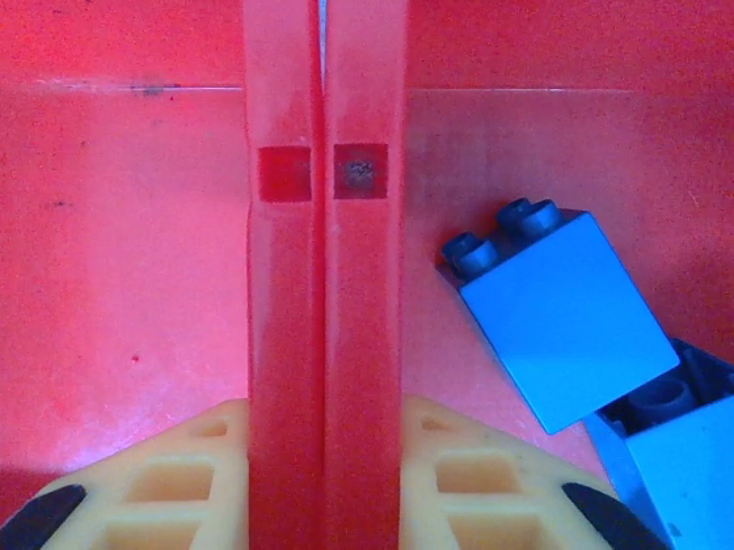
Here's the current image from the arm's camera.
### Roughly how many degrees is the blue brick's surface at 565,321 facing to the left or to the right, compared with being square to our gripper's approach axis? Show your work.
Normal (right, down, forward): x=0.00, y=0.13, z=-0.99
Fingers: x=-0.09, y=-0.49, z=0.87
Result: To the left by 6 degrees.

